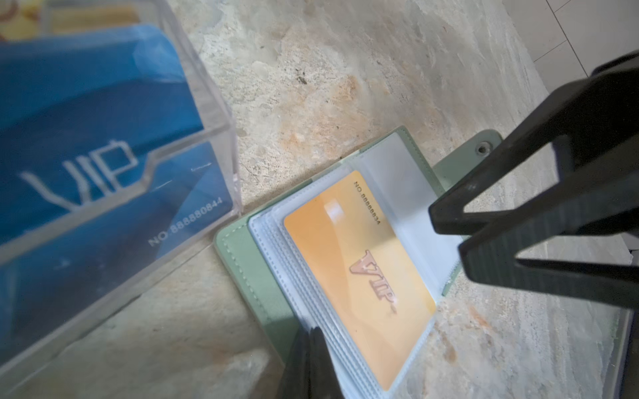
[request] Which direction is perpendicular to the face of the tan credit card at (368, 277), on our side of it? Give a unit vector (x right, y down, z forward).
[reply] x=0.48, y=-0.30, z=-0.82
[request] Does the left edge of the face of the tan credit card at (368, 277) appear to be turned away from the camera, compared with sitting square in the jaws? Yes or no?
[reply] No.
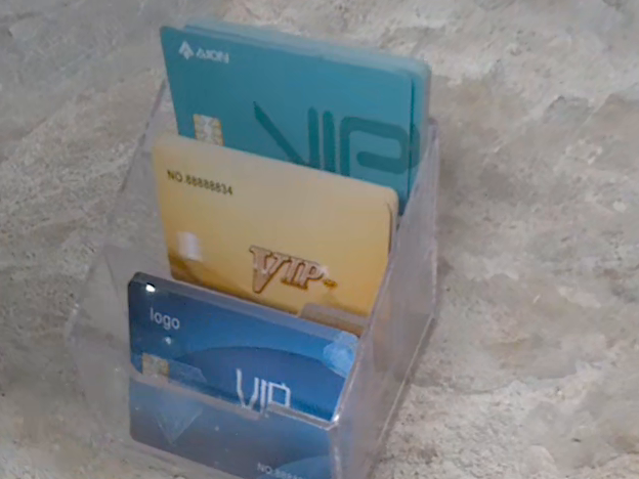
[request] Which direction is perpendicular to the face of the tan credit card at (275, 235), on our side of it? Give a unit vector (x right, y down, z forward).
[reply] x=-0.45, y=-0.03, z=-0.90
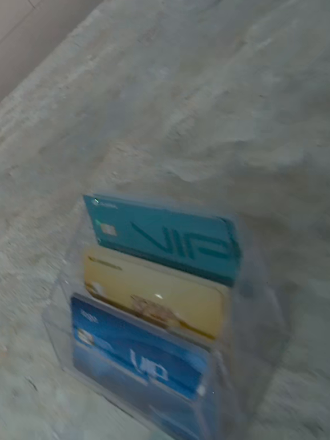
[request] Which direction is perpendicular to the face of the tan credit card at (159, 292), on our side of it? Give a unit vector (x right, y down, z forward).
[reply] x=-0.53, y=0.18, z=-0.83
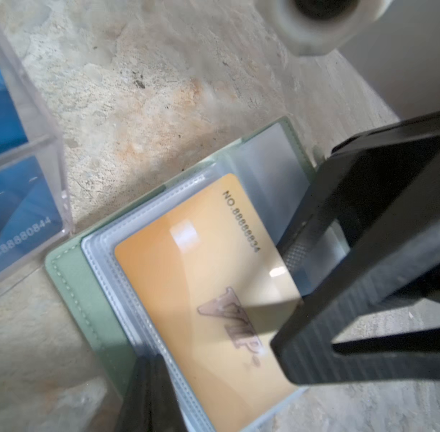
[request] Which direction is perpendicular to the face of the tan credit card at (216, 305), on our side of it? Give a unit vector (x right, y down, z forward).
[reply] x=0.31, y=-0.07, z=-0.95
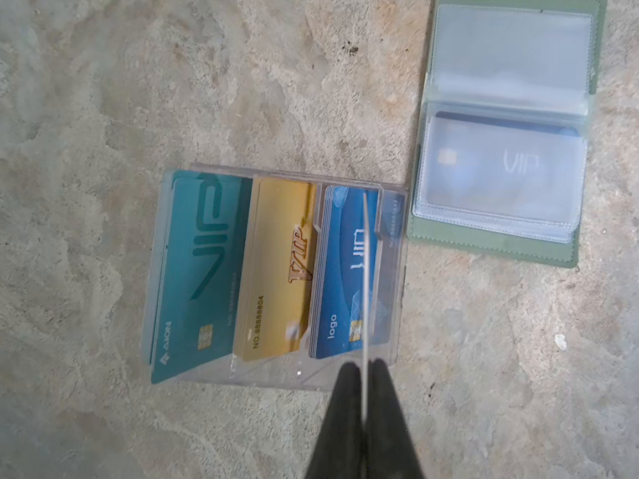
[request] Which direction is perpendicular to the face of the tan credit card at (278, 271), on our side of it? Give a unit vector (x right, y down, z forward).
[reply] x=0.56, y=0.17, z=-0.81
